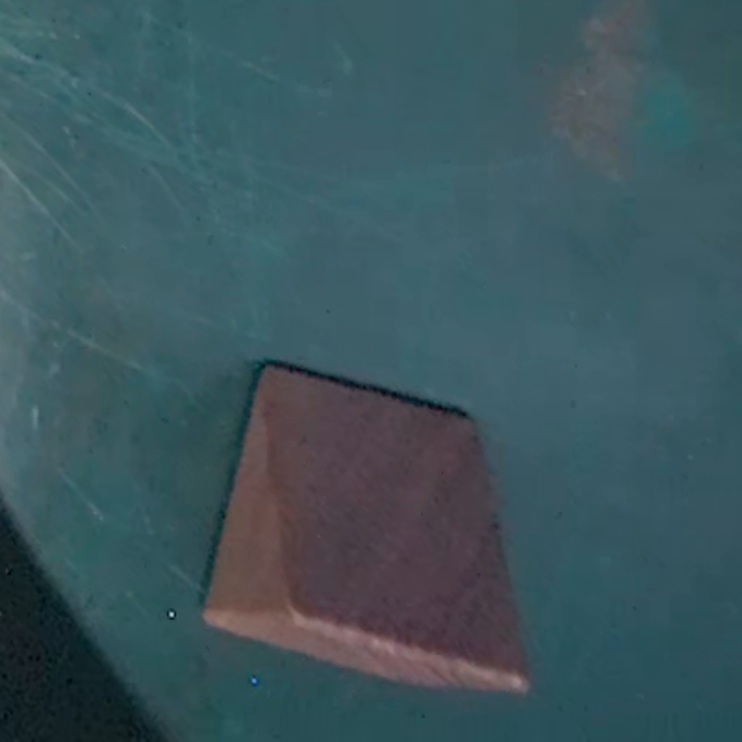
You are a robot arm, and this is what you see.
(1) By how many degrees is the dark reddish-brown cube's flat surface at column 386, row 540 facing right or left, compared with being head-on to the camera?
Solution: 26° right
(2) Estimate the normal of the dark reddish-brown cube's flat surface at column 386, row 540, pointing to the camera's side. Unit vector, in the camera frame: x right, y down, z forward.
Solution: x=0.44, y=-0.20, z=-0.87
